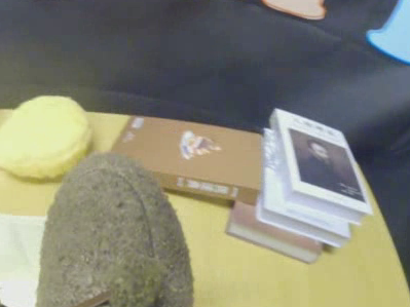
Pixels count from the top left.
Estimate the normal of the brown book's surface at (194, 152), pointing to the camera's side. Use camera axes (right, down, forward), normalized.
[0.14, -0.77, -0.62]
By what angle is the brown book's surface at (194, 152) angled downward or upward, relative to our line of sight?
51° upward
